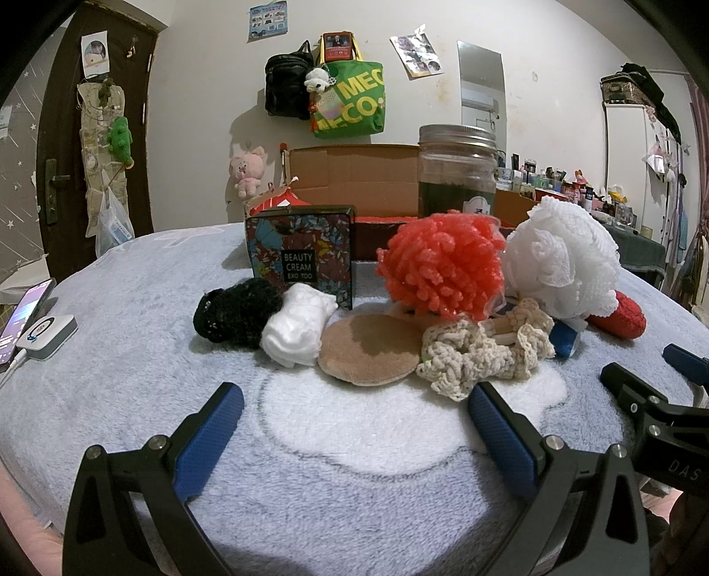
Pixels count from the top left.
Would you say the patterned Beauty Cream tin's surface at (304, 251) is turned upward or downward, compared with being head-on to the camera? Downward.
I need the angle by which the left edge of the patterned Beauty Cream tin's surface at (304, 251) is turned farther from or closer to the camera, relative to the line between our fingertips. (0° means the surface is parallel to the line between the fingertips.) 6 deg farther from the camera.
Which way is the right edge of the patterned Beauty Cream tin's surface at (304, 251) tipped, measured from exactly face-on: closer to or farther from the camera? Closer to the camera.
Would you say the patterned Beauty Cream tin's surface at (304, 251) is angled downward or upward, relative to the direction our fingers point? Downward.
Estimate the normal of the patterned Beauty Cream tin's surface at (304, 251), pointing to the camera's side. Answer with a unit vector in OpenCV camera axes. [-0.10, 0.41, -0.90]
